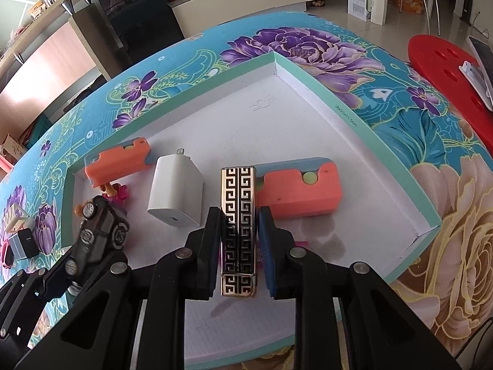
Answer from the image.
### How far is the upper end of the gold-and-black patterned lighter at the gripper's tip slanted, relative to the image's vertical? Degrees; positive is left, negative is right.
1

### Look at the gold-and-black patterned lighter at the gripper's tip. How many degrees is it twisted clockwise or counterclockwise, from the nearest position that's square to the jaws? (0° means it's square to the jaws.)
Counterclockwise by 1 deg.

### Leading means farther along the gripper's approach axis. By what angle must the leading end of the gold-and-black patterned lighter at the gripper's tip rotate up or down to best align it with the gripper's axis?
Turn it down by 56 deg.

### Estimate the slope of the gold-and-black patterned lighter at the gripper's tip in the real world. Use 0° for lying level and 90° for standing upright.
13 deg.

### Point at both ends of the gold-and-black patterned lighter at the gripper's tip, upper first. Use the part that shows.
(236, 166) and (239, 296)

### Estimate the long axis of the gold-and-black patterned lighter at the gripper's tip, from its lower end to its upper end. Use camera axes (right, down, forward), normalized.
[-0.03, -0.98, 0.21]

